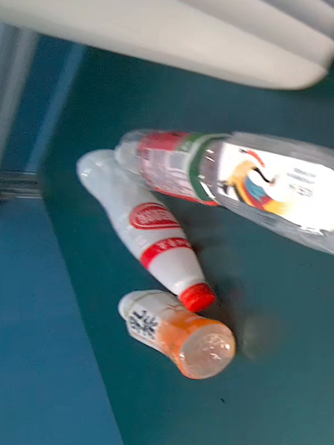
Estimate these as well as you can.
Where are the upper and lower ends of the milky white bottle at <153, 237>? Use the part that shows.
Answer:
<89, 152> and <206, 307>
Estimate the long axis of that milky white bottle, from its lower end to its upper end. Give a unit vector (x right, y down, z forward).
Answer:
x=-0.46, y=-0.73, z=0.51
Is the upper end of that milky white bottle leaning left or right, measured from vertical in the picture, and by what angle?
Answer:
37 degrees left
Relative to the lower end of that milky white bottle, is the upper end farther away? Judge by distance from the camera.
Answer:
yes
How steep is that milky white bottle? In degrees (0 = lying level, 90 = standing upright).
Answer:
10 degrees
